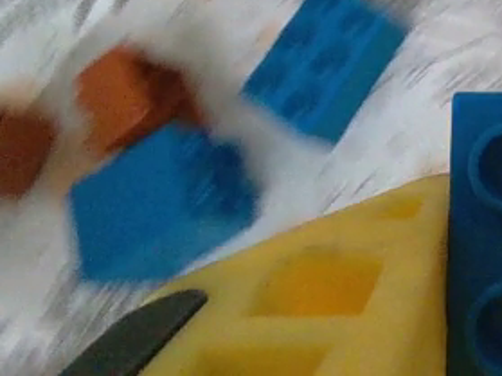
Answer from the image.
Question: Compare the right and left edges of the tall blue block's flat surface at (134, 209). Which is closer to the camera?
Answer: Right.

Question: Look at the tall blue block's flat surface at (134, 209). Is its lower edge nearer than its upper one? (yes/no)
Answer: Yes.

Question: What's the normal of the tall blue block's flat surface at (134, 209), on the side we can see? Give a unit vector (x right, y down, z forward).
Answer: [-0.59, -0.14, -0.79]

